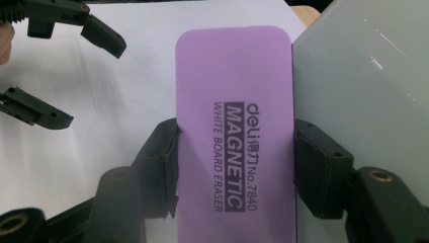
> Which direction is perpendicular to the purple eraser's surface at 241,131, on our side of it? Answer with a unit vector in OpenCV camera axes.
(-0.11, 0.03, -0.99)
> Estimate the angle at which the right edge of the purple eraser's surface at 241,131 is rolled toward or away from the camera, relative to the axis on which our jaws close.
7° toward
